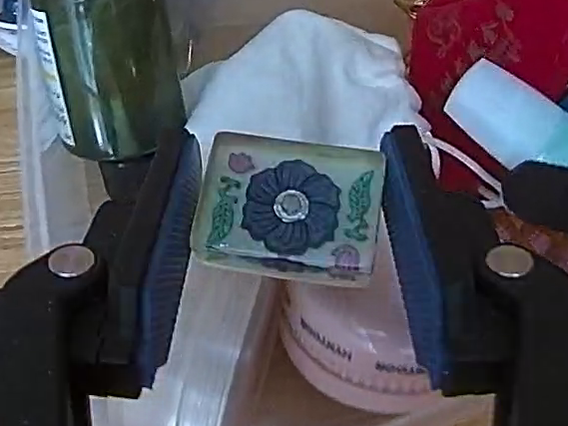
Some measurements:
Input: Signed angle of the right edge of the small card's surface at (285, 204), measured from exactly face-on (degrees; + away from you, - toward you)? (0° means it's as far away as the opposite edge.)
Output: 0
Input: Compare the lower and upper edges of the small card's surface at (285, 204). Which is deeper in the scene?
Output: Upper
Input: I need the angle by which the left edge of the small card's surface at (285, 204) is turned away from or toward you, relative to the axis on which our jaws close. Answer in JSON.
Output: {"direction": "none", "degrees": 0}
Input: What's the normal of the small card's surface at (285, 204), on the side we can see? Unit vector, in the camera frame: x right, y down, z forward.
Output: [0.00, -0.19, -0.98]
